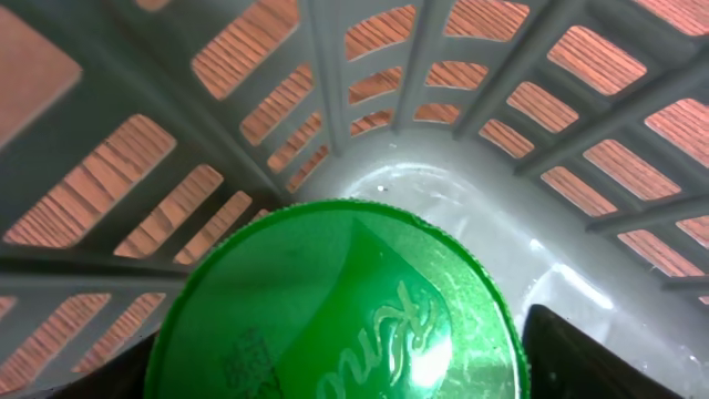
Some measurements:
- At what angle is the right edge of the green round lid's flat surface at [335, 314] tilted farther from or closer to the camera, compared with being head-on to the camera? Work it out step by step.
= Normal (right, down, forward): [0.06, -0.22, -0.97]
Result: 0°
